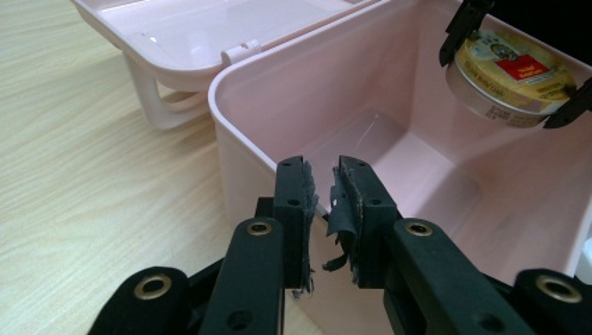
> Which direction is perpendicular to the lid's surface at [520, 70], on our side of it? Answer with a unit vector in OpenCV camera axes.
[0.16, -0.56, -0.81]
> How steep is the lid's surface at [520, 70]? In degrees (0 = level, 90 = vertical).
1°.
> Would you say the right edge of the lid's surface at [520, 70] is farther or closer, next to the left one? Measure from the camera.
Farther.
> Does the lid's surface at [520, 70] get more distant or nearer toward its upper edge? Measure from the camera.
More distant.
